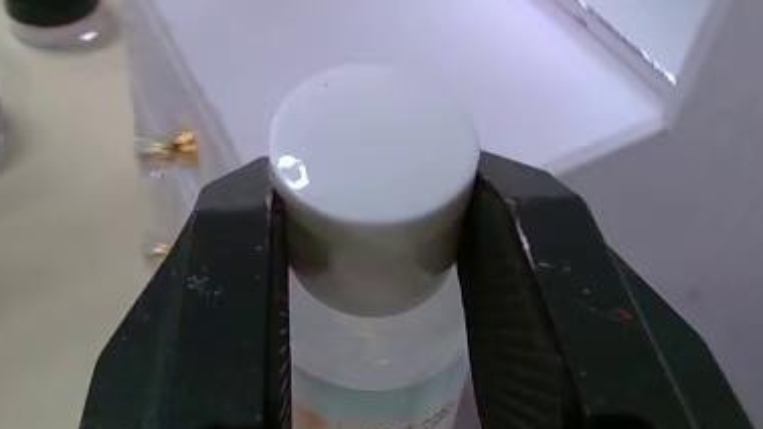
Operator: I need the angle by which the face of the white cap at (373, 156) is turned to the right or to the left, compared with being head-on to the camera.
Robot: 4° to the right
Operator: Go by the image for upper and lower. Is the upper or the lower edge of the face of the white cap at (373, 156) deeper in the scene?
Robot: The upper edge
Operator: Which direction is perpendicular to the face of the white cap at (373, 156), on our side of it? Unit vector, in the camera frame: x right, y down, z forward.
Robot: x=0.06, y=-0.62, z=-0.78
